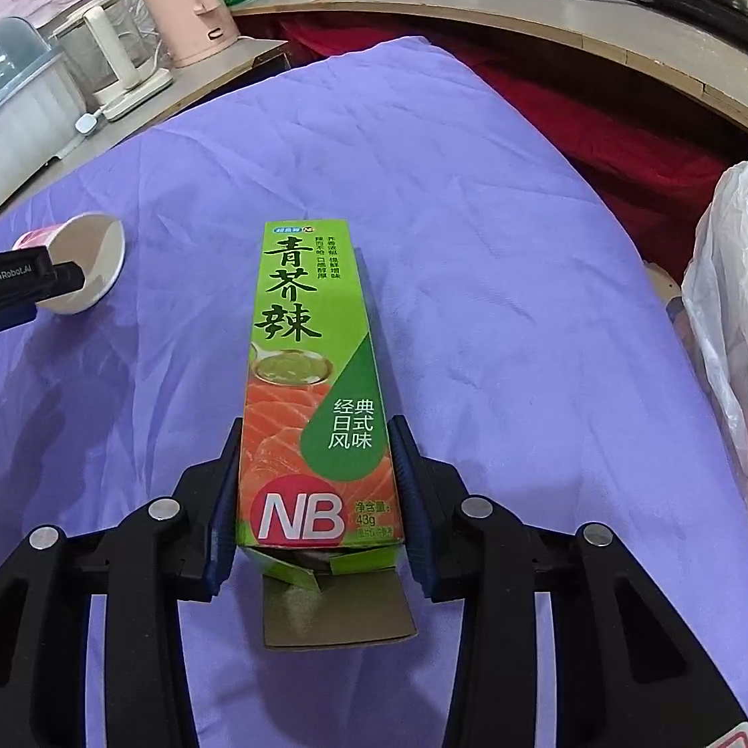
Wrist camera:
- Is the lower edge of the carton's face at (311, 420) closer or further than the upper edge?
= Closer
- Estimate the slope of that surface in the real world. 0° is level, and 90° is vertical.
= 21°
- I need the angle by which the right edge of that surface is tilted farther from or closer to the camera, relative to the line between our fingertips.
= 1° farther
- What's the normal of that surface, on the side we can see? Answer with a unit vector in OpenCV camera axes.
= [0.11, -0.64, -0.76]
